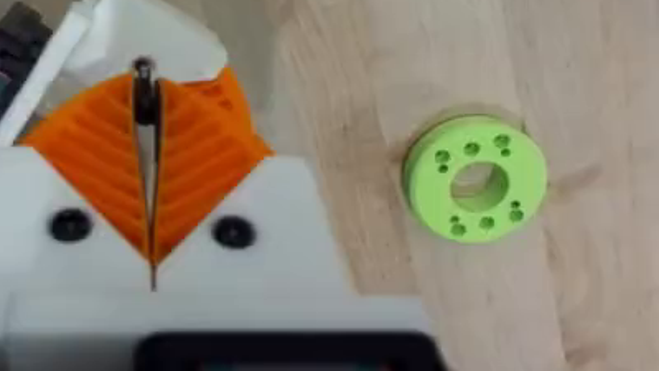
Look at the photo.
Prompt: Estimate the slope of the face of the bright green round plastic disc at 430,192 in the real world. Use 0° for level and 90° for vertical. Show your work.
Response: Normal (right, down, forward): x=0.24, y=0.45, z=-0.86
Up: x=0.23, y=0.46, z=-0.86
Result: 1°

